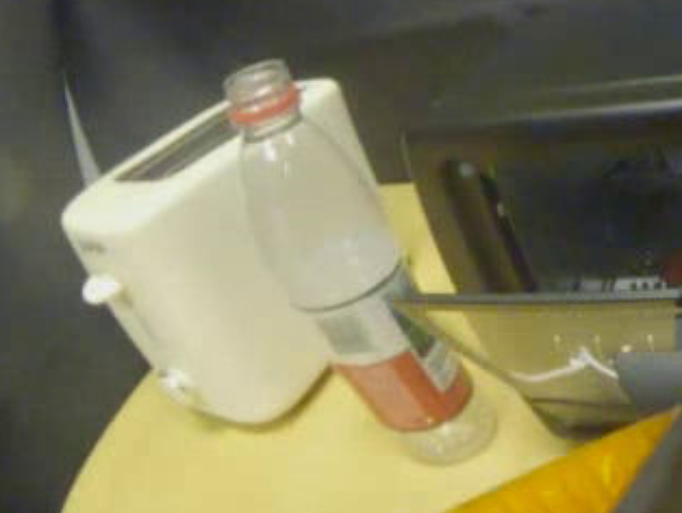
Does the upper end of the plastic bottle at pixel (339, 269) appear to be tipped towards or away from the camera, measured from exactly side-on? Towards
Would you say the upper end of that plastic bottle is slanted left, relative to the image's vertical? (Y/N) Y
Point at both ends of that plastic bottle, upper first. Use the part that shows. (255, 64) and (463, 459)
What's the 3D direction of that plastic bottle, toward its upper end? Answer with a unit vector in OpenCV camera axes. [-0.41, -0.88, -0.25]
